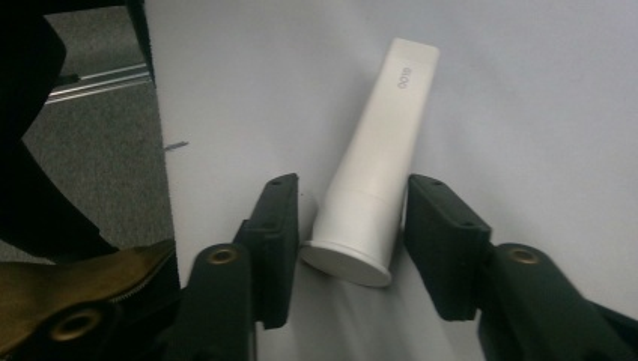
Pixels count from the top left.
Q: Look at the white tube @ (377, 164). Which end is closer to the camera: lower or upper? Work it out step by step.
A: Ends: upper (414, 42); lower (342, 278)
Axis, lower to upper (right, down, forward): [0.33, -0.82, 0.47]
Result: The lower end.
